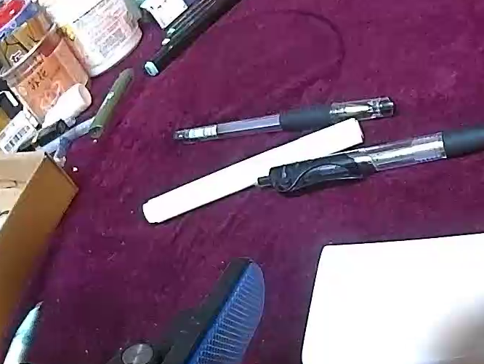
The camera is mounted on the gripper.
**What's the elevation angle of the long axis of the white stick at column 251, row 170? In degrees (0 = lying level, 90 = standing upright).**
1 deg.

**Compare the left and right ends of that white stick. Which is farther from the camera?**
Left.

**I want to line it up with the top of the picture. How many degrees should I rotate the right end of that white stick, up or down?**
Turn it 23 deg down.

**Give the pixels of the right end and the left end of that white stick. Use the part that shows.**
column 360, row 124 and column 144, row 217

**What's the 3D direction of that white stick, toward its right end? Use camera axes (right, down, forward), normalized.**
x=0.86, y=-0.36, z=-0.37

